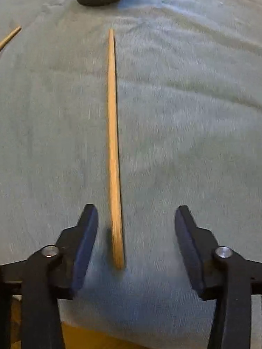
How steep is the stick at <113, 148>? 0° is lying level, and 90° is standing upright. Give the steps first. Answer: Ends: upper <112, 28>; lower <119, 269>
Axis, lower to upper (right, down, forward): (-0.06, -0.96, 0.29)
Up: (0.00, -0.27, -0.96)
Result: 1°
